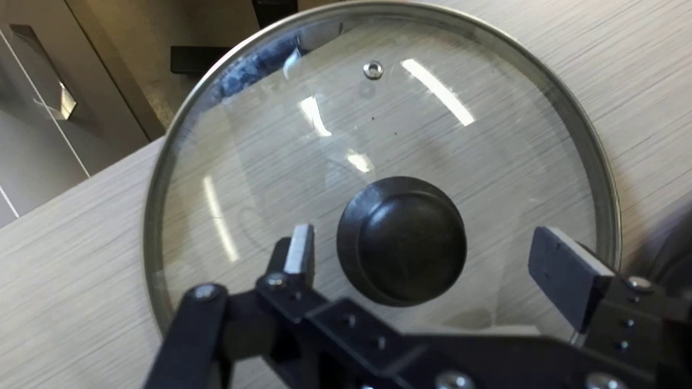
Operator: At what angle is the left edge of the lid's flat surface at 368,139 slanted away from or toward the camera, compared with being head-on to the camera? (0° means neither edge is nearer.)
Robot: 6° toward the camera
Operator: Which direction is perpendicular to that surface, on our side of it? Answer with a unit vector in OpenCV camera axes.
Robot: x=0.04, y=-0.04, z=-1.00
